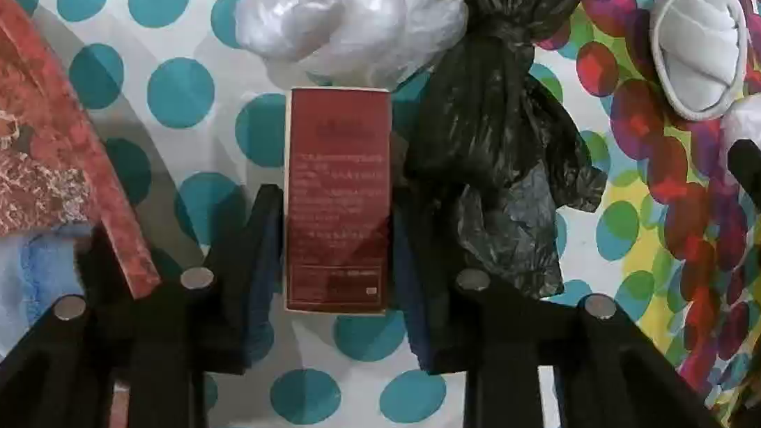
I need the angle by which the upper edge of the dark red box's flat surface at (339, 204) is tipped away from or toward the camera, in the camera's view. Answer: toward the camera by 3°
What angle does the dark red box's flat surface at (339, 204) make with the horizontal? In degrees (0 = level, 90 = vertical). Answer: 2°
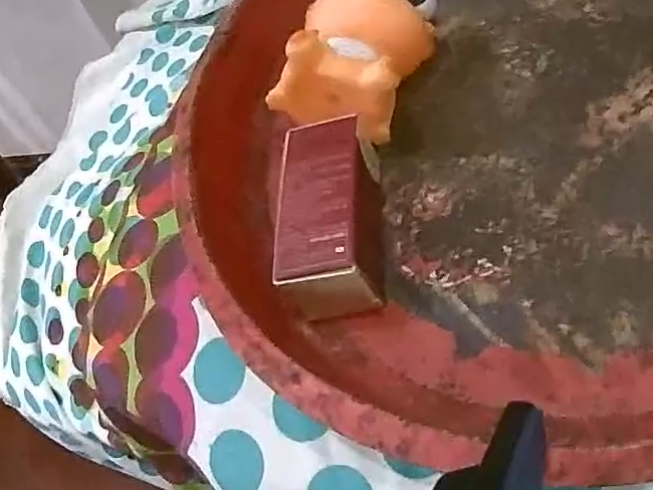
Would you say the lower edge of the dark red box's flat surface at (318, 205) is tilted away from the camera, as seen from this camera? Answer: no
